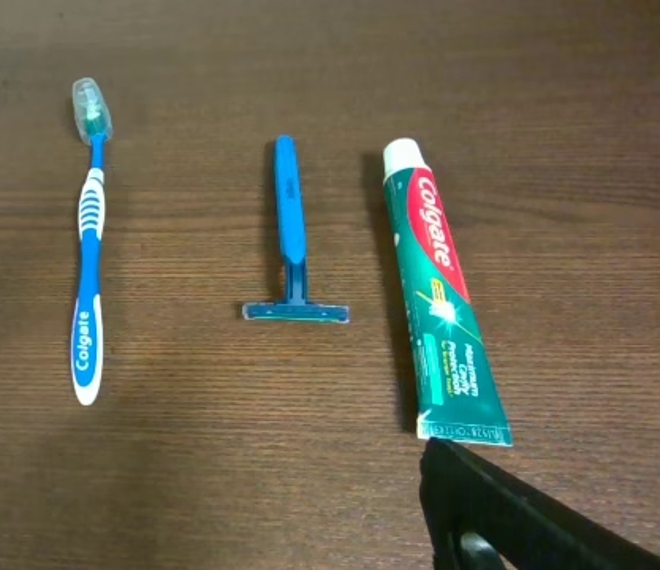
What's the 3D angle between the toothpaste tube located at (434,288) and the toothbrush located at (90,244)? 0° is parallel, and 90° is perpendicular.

8 degrees.

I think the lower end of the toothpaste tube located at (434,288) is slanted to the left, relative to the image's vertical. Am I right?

No.

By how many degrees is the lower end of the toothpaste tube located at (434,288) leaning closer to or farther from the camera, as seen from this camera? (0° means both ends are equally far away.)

28 degrees closer to the camera.

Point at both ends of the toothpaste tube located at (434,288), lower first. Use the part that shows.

(469,447) and (400,139)

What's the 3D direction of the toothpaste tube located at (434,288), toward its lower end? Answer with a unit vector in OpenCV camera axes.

x=0.10, y=0.88, z=-0.47

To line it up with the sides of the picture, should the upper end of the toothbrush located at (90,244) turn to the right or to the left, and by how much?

Turn it 3 degrees to the left.

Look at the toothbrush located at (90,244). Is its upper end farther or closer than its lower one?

Farther.

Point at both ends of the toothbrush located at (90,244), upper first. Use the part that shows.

(98,78) and (83,404)

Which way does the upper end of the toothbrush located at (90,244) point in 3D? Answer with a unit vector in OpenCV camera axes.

x=-0.21, y=-0.83, z=0.52

